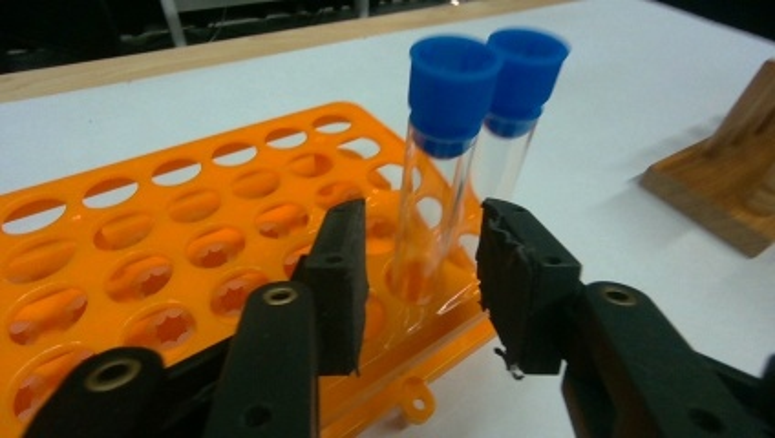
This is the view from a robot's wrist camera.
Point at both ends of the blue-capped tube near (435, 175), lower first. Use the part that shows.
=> (416, 304) and (456, 36)
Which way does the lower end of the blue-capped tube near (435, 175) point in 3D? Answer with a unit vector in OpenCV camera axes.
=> [-0.02, 0.66, 0.75]
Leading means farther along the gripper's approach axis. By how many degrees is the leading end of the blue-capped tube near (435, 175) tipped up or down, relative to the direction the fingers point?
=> Down by 59 degrees
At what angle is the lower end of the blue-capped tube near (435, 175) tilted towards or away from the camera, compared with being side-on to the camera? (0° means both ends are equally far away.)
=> Away by 48 degrees
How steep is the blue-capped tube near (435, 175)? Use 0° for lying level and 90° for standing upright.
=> 86 degrees
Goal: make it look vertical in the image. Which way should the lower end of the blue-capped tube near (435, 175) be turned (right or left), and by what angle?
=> Turn it right by 8 degrees
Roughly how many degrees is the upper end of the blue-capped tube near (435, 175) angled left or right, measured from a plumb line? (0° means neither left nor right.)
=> Left by 2 degrees
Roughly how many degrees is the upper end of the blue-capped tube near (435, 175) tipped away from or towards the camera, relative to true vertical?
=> Towards by 4 degrees
